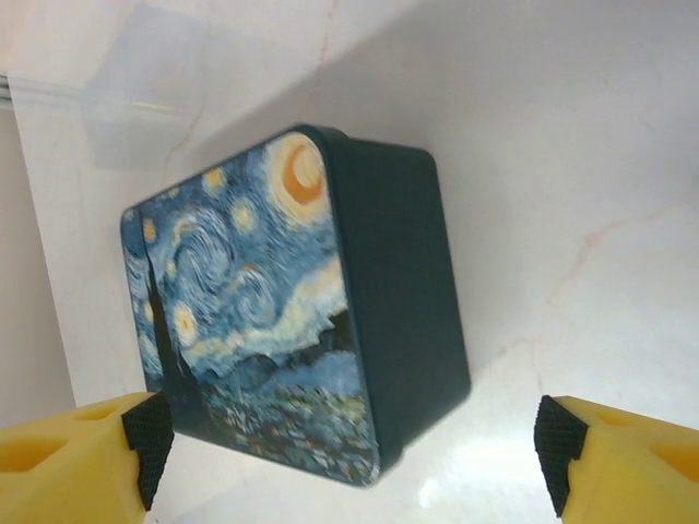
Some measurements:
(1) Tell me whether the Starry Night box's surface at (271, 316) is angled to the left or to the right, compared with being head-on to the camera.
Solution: To the left.
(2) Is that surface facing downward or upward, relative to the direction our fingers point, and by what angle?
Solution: 17° upward.
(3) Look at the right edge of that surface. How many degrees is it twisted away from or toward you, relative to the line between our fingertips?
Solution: 40° toward me.
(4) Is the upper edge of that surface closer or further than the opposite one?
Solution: Closer.
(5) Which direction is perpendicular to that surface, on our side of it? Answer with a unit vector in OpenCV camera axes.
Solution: x=-0.64, y=0.12, z=-0.76
